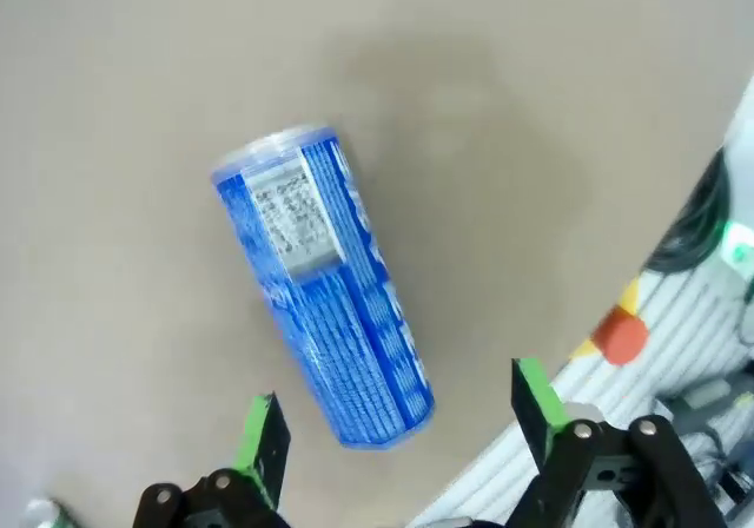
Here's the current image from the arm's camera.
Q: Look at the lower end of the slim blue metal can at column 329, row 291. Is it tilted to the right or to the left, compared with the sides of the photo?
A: to the right
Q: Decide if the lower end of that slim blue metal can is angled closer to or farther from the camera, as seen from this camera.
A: farther from the camera
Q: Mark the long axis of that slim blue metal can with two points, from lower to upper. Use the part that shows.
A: column 395, row 444 and column 269, row 135
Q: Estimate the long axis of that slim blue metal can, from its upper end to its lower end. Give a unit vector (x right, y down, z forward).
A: [0.33, 0.90, 0.29]
